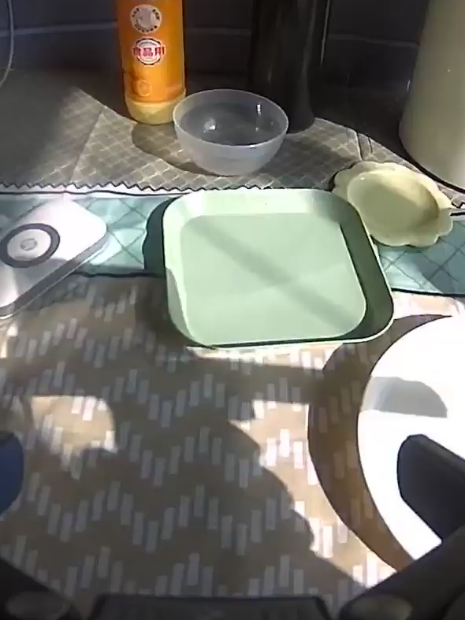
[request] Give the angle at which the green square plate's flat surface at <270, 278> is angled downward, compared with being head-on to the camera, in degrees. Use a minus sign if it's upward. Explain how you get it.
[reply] Normal (right, down, forward): x=0.05, y=-0.64, z=-0.77
Result: -43
